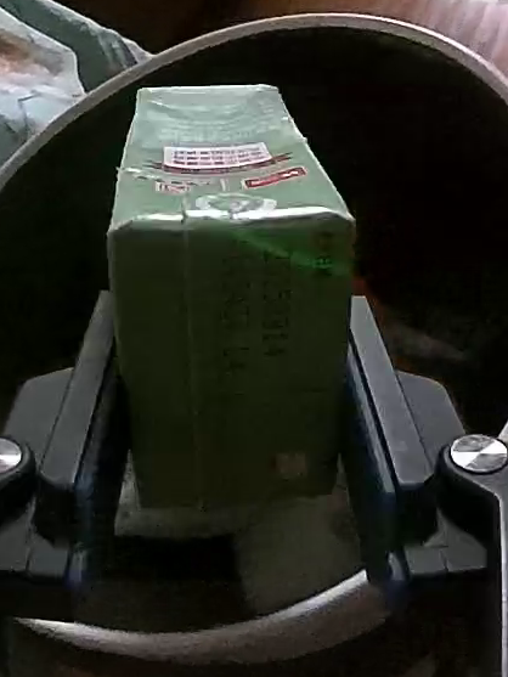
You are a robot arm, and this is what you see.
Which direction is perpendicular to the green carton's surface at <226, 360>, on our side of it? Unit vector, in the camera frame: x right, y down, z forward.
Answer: x=0.08, y=0.47, z=-0.88
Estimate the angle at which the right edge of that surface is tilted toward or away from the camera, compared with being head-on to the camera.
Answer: away by 3°
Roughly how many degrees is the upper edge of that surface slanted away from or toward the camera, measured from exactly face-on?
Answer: toward by 29°
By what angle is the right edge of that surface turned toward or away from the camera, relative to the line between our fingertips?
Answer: away by 3°
